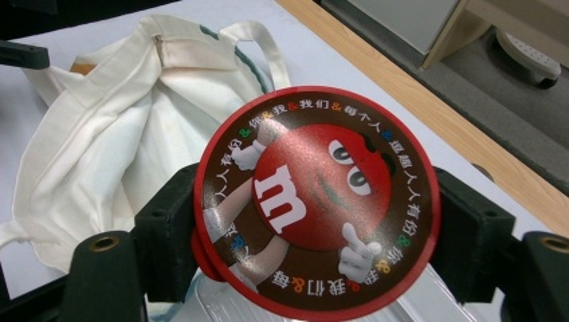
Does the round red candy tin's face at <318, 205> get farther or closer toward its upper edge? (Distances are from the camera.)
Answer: farther
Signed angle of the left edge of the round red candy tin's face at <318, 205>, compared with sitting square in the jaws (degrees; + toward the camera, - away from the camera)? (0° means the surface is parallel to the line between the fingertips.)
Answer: 0
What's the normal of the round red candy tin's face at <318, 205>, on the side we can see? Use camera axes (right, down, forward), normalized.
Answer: x=0.01, y=-0.35, z=-0.94
